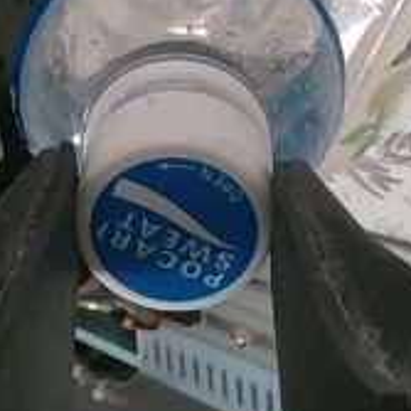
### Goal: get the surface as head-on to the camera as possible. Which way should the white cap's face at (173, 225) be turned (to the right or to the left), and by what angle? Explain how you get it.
Normal (right, down, forward): (-0.01, 0.48, -0.87)
Result: turn it 3 degrees to the right

